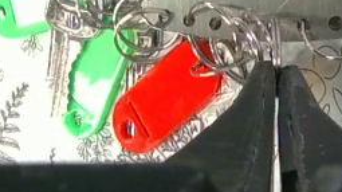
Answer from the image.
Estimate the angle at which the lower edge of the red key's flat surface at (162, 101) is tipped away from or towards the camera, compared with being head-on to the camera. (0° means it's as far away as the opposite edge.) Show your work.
Normal (right, down, forward): x=-0.55, y=0.09, z=-0.83
Result: Away from the camera by 7 deg.
